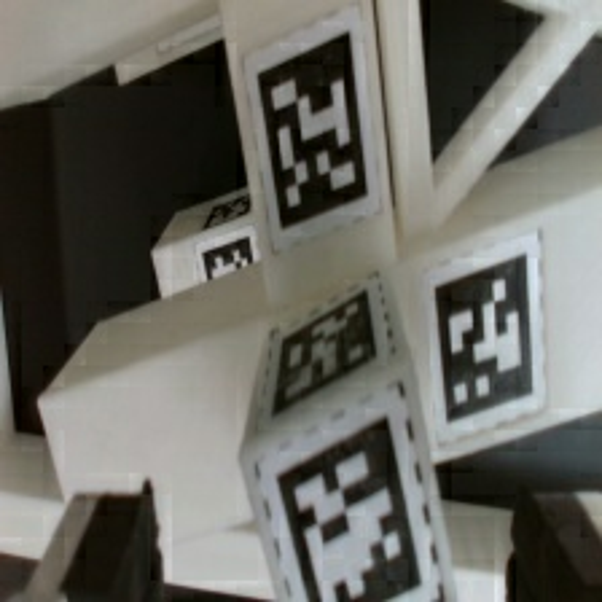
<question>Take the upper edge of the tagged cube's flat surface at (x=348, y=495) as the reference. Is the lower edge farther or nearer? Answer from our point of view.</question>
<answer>Farther</answer>
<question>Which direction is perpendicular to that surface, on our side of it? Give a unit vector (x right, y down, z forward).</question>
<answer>[-0.05, 0.33, -0.94]</answer>
